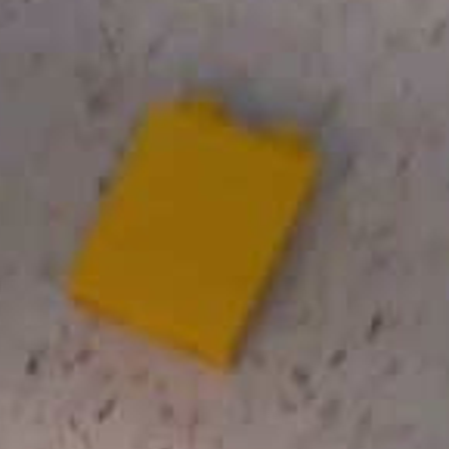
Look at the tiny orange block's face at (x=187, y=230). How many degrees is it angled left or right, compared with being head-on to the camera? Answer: 4 degrees left.
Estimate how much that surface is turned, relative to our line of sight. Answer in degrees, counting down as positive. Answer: -18
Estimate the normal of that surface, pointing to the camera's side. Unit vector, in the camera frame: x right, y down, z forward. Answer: [-0.04, -0.31, -0.95]
